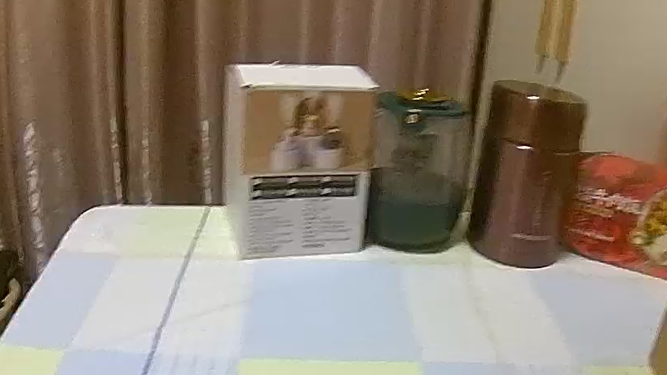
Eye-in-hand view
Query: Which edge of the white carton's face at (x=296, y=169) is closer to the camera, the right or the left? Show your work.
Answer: Normal (right, down, forward): [0.26, 0.35, -0.90]
Result: the left edge
